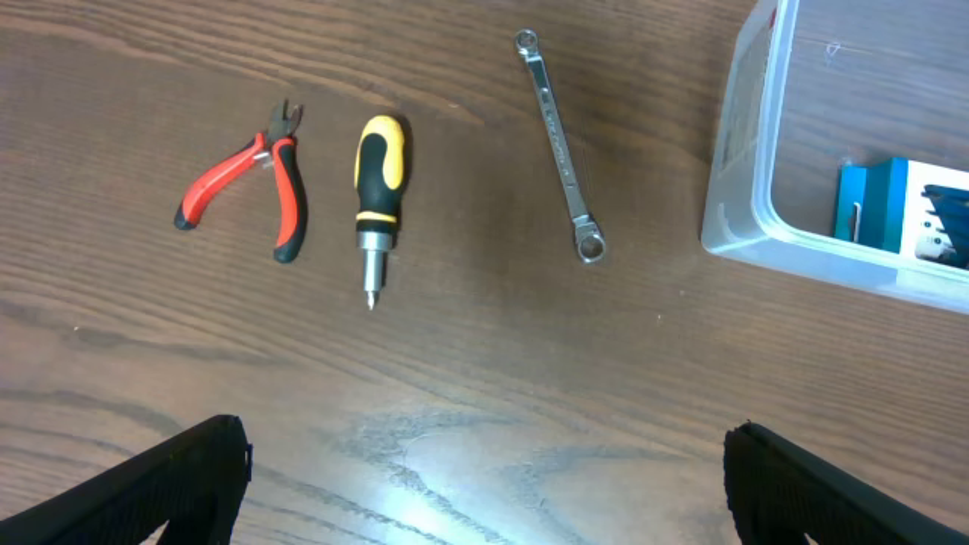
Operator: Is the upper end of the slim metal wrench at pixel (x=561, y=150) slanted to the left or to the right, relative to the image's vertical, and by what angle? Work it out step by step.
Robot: Ends: upper (x=525, y=28); lower (x=593, y=262)
Result: left by 16 degrees
